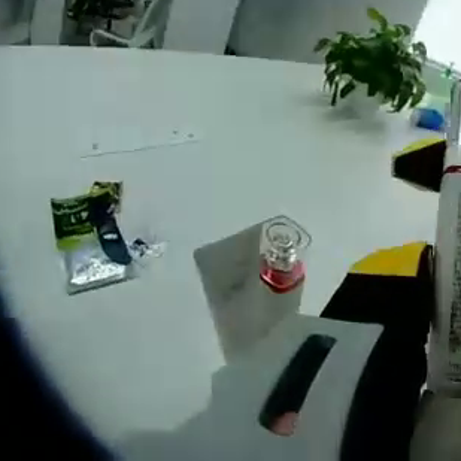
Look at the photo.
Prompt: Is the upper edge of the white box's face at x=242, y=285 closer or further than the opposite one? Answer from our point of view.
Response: closer

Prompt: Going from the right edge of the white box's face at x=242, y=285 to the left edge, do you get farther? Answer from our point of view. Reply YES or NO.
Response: NO

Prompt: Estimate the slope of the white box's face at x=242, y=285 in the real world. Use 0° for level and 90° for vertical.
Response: 85 degrees

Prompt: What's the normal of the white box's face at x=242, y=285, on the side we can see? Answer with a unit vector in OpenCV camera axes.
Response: x=0.60, y=0.50, z=-0.62

